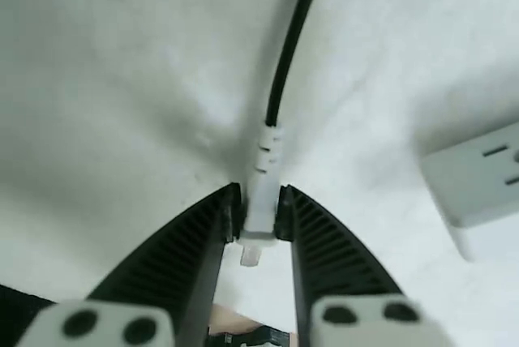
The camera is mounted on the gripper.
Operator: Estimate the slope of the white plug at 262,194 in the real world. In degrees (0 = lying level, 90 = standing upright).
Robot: 17 degrees.
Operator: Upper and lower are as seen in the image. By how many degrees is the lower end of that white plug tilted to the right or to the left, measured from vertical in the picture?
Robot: 7 degrees left.
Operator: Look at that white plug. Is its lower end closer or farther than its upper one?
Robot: Farther.
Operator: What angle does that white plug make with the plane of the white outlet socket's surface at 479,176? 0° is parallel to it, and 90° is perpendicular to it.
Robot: 48 degrees.
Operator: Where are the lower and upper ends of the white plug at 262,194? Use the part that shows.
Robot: 253,267 and 271,125
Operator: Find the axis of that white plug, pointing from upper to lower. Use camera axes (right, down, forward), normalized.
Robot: (-0.11, 0.90, 0.43)
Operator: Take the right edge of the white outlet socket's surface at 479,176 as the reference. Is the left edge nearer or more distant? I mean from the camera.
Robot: More distant.
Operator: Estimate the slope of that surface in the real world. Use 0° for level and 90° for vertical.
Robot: 87 degrees.
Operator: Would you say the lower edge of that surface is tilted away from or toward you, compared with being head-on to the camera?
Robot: Toward.
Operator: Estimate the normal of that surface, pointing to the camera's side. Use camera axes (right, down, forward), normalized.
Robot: (-0.53, -0.63, -0.57)
